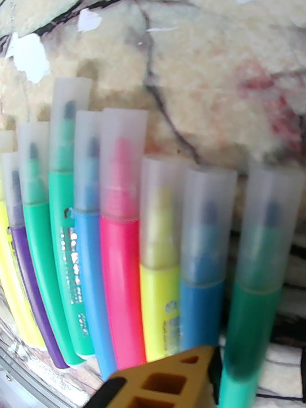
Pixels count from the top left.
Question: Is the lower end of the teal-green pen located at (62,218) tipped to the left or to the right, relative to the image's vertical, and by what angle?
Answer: 4° right

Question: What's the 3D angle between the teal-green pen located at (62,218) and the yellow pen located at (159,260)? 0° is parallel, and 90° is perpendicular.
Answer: 3°

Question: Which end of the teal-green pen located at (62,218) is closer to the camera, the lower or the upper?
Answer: upper

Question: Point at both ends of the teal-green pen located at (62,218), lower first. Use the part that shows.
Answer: (86,356) and (68,76)

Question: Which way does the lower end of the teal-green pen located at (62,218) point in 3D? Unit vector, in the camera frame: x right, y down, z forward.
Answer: [-0.03, 0.97, 0.25]

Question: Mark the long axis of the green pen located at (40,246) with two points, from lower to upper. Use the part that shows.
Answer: (72,365) and (34,122)

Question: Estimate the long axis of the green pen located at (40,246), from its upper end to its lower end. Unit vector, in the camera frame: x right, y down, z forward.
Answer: [0.01, 0.98, 0.21]

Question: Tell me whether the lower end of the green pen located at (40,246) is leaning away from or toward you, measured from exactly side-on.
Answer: away

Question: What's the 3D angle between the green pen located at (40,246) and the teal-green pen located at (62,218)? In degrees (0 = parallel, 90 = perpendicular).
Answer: 4°

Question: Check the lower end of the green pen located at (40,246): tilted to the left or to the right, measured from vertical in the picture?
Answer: right

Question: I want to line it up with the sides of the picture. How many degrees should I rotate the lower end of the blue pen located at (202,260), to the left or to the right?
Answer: turn it 4° right

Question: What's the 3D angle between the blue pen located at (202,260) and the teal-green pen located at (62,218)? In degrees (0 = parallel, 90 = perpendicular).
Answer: 2°

